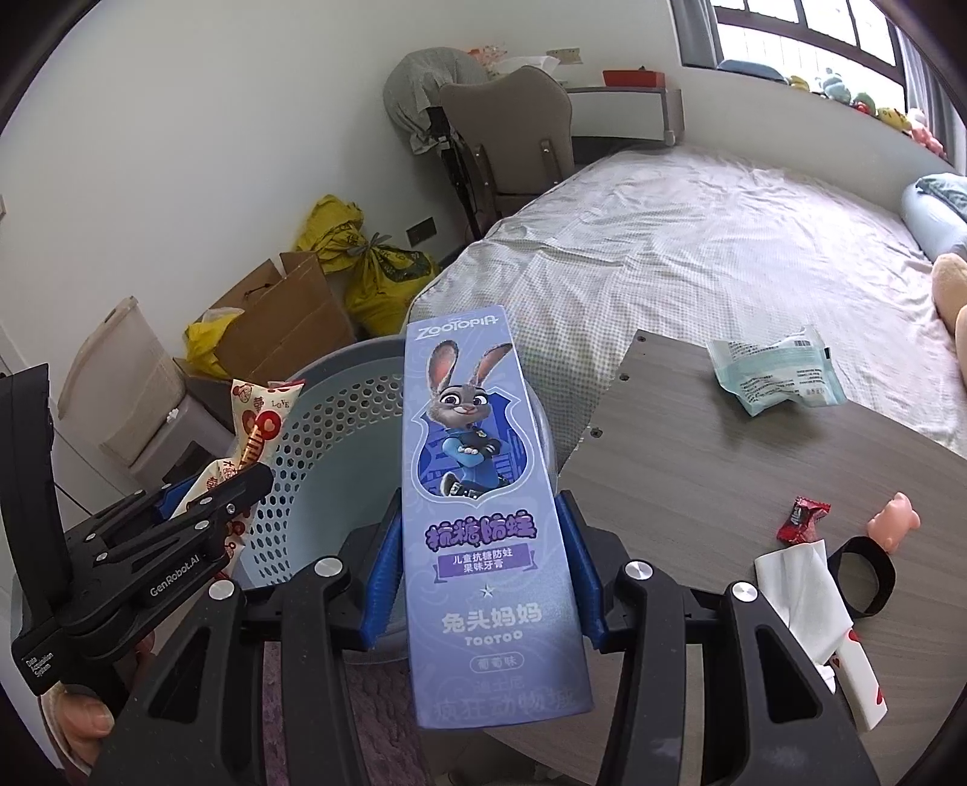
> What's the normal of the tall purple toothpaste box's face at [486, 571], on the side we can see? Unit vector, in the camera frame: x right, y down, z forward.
(-0.16, -0.66, -0.73)
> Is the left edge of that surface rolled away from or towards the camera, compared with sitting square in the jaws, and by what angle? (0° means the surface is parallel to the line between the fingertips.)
10 degrees away
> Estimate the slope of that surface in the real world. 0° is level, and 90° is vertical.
3 degrees
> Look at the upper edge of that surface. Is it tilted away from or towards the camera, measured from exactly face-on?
away
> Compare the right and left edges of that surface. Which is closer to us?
right
